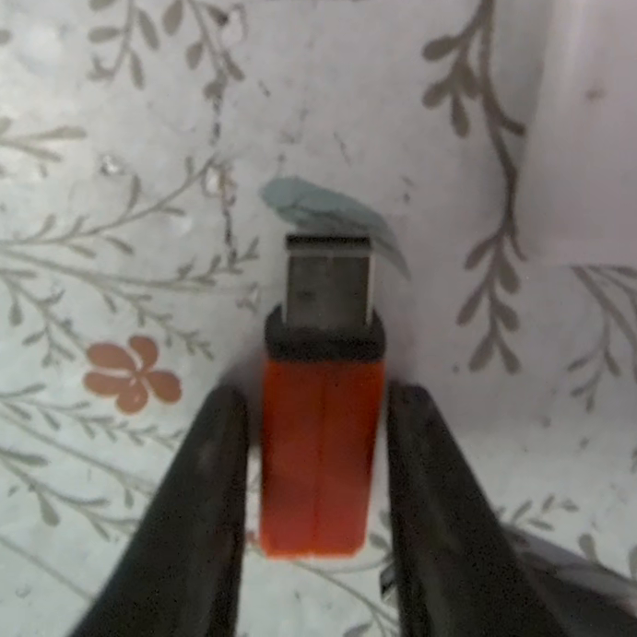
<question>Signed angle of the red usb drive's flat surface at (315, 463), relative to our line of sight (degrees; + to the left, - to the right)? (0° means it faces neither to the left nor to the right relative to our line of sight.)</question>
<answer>-6</answer>
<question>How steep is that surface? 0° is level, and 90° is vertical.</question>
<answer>3 degrees</answer>
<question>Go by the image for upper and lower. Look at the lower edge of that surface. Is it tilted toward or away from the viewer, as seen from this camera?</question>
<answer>away</answer>
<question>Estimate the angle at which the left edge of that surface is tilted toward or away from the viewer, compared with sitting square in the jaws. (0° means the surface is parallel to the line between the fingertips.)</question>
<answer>toward by 4 degrees</answer>
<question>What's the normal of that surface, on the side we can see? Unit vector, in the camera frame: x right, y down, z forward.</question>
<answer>(0.07, 0.61, -0.79)</answer>
